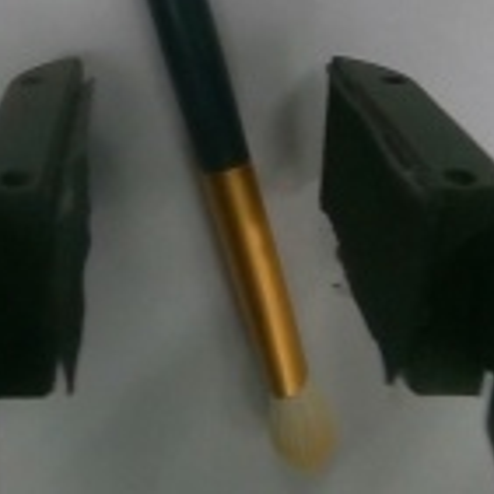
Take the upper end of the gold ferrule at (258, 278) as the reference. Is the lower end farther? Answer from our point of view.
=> Yes
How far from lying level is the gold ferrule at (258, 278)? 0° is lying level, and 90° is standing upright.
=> 0°
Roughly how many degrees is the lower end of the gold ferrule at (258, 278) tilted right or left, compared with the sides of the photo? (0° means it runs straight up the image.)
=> 18° right
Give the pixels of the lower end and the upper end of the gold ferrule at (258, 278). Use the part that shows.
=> (294, 394) and (224, 171)
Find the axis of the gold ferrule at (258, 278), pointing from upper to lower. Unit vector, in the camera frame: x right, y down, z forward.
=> x=0.26, y=0.85, z=0.45
